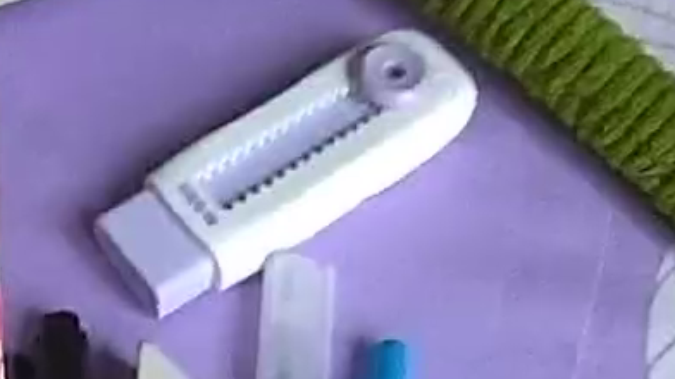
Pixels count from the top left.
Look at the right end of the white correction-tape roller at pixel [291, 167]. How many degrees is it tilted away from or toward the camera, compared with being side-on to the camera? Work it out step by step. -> Ends: right [459, 59]; left [121, 274]
Axis, left to right (right, down, forward): (0.78, -0.50, 0.38)
Result: 22 degrees away
